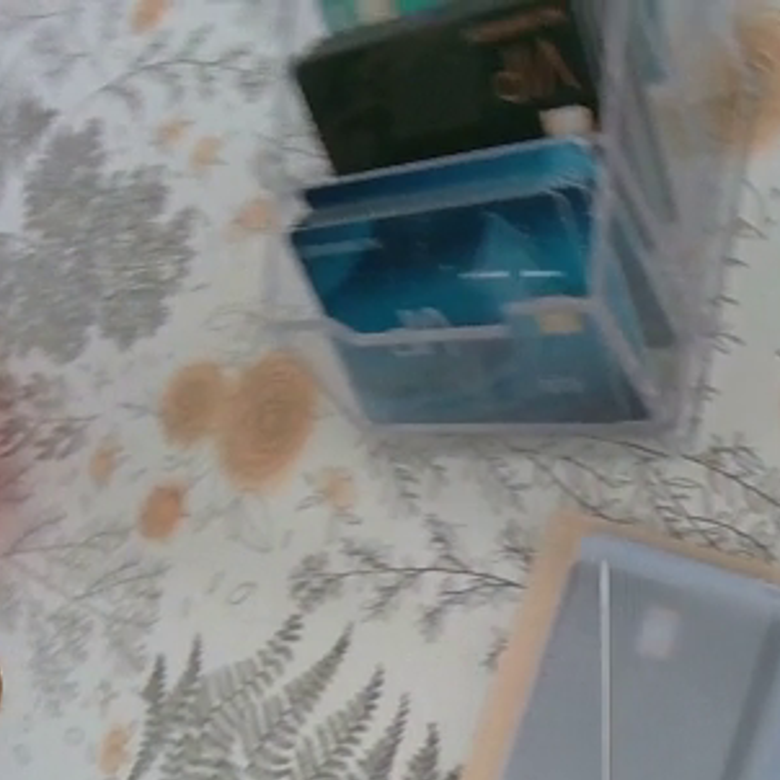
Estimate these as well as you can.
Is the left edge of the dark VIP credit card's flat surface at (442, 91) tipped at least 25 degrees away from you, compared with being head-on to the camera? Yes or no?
Yes.
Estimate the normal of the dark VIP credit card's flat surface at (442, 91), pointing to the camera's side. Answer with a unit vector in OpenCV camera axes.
(-0.62, 0.44, -0.65)
